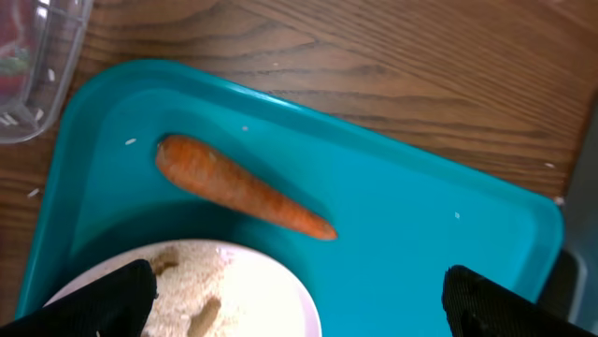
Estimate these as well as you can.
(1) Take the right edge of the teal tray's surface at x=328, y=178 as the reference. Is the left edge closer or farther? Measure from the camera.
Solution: Closer
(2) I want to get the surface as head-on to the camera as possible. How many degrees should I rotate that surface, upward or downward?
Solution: Turn it 15 degrees up
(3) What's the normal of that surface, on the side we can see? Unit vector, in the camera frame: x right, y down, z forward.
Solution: x=0.30, y=0.22, z=-0.93
